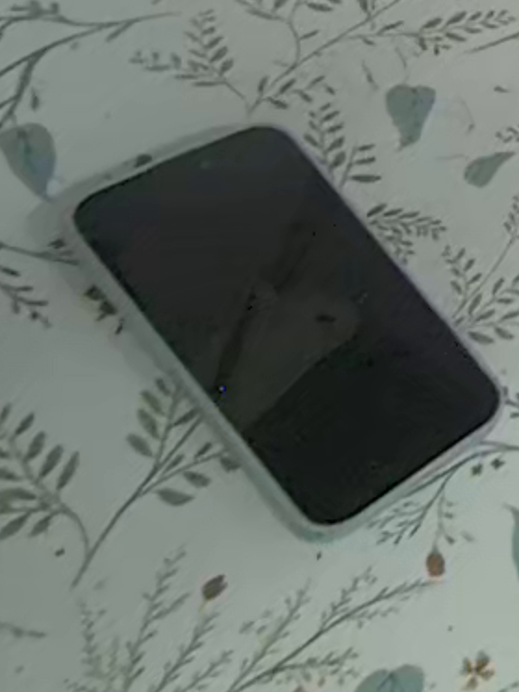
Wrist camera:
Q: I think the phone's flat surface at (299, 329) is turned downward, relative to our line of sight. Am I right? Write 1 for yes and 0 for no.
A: 0
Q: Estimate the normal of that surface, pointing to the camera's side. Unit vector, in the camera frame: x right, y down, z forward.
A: x=0.09, y=-0.47, z=-0.88
